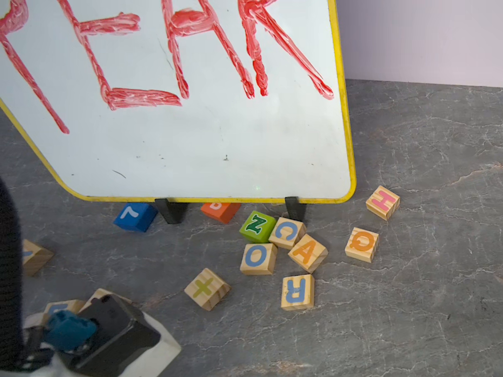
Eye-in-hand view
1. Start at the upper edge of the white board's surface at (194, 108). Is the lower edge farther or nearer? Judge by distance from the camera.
farther
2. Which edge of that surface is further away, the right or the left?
left
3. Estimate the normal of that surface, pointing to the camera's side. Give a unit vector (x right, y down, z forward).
[-0.42, 0.46, -0.78]
